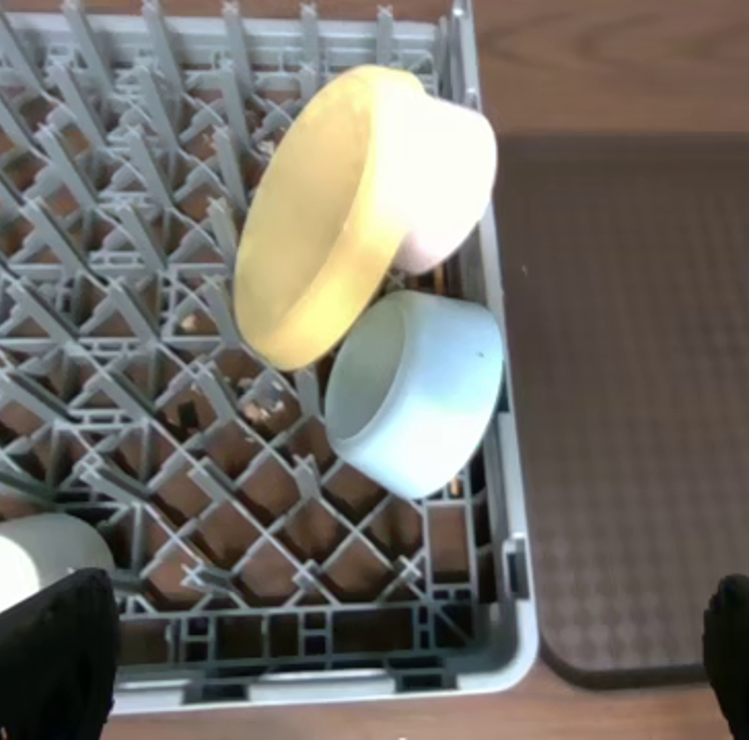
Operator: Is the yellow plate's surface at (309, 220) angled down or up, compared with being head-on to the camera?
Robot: up
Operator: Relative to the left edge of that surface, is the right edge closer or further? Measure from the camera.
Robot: closer
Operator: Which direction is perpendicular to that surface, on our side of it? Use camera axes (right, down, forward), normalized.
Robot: x=-0.81, y=-0.27, z=-0.52
